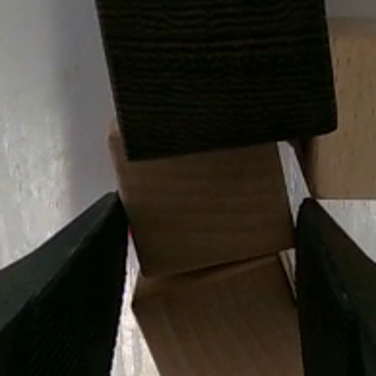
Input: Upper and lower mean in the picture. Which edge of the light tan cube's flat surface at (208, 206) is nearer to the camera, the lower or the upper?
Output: upper
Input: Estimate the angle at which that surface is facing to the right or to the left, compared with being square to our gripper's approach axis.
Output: right by 2 degrees
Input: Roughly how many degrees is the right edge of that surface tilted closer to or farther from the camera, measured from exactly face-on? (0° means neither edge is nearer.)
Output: closer by 1 degree
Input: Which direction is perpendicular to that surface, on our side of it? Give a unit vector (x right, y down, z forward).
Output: [-0.05, 0.30, -0.95]
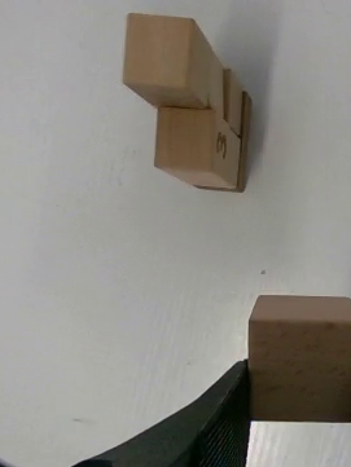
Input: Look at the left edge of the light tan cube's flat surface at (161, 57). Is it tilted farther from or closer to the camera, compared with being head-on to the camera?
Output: farther
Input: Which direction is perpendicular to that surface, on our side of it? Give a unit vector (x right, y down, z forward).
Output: [-0.34, -0.07, -0.94]
